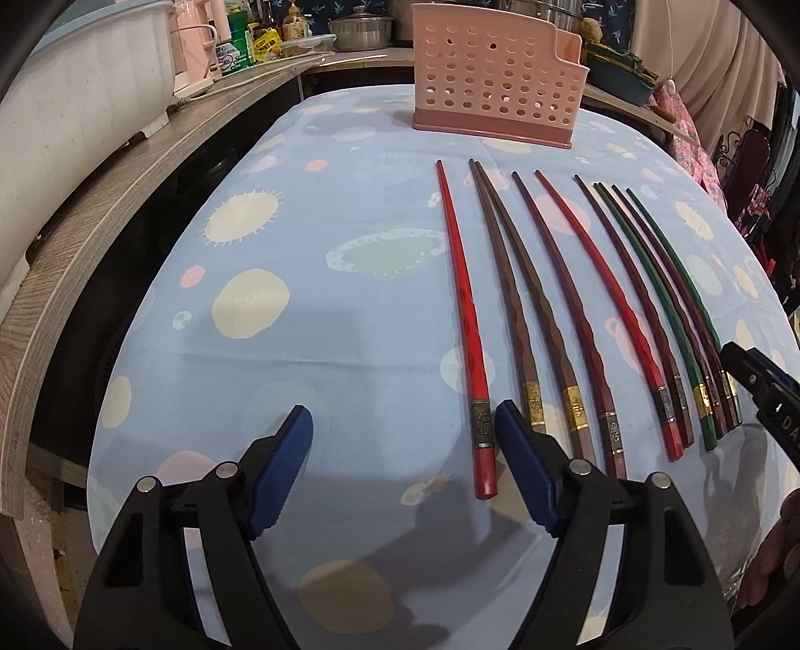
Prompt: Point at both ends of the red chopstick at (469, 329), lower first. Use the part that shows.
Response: (487, 499) and (437, 160)

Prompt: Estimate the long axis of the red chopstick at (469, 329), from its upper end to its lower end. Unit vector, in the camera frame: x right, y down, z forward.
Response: x=0.00, y=0.84, z=-0.55

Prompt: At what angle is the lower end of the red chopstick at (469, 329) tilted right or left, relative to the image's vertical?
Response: 8° right

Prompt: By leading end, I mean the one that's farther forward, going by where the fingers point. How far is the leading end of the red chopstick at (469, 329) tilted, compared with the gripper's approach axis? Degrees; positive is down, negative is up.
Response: -41

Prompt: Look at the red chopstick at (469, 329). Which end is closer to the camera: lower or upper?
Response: Lower

